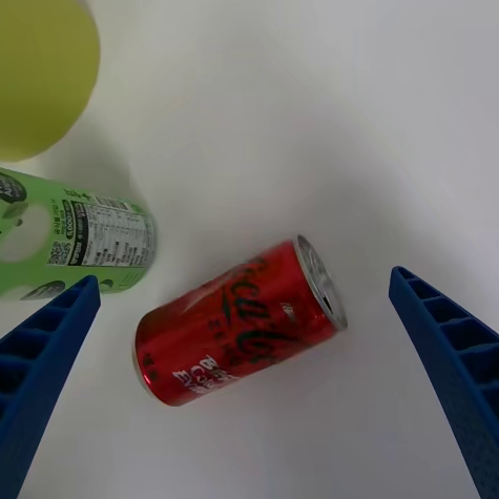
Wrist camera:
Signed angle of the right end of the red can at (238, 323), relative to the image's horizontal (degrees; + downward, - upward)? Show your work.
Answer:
Ends: right (329, 273); left (139, 376)
Result: -28
